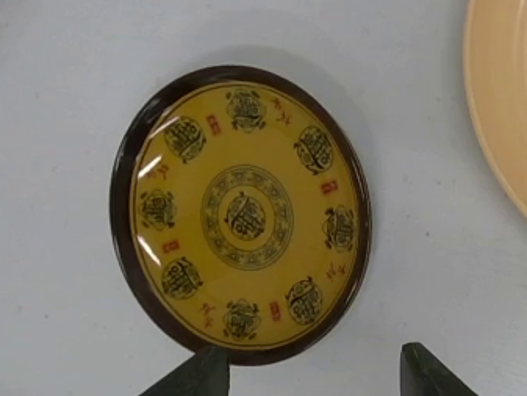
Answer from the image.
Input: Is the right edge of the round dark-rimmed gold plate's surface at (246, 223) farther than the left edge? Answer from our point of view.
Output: No
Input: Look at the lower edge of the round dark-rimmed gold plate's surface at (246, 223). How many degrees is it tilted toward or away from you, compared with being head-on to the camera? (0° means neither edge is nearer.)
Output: Away from me by 7°
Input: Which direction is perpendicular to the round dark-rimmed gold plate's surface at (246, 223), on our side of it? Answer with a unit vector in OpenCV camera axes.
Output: [-0.49, 0.06, -0.87]
